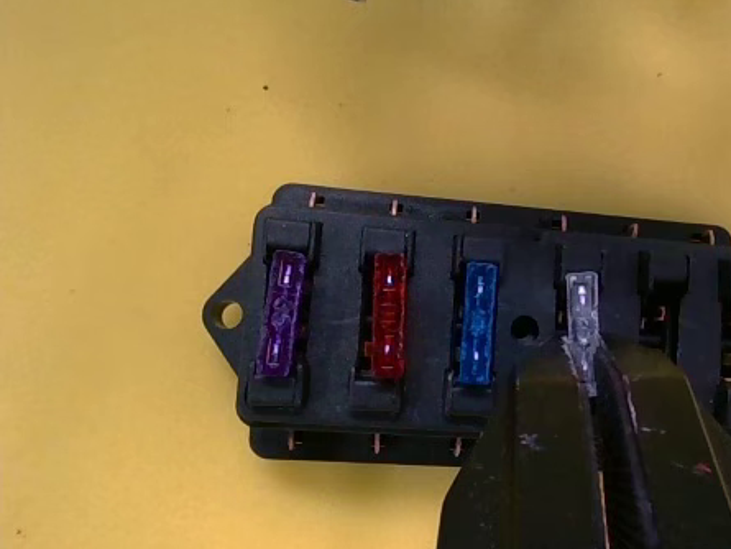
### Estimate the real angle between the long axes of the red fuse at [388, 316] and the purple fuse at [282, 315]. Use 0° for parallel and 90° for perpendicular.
6 degrees

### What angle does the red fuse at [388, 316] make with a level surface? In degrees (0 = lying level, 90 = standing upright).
2 degrees

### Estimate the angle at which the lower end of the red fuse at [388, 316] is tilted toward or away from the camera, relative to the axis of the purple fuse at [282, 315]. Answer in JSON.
{"direction": "away", "degrees": 5}

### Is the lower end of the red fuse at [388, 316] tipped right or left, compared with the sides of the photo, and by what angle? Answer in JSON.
{"direction": "left", "degrees": 3}

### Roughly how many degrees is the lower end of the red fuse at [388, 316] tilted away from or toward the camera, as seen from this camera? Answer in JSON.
{"direction": "toward", "degrees": 2}

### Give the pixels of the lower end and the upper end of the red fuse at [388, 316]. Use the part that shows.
[385, 378] and [391, 254]

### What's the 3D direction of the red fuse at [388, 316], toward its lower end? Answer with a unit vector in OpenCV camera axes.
[-0.05, 0.99, -0.11]

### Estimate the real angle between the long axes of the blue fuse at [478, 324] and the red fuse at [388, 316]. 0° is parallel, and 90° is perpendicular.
4 degrees

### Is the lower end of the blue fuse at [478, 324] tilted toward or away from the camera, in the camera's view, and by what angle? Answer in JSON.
{"direction": "toward", "degrees": 6}

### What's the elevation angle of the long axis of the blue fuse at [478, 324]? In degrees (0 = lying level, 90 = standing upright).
1 degree

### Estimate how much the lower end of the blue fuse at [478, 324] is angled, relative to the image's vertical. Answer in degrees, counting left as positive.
4

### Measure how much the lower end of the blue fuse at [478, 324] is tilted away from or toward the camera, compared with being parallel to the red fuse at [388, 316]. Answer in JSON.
{"direction": "toward", "degrees": 4}

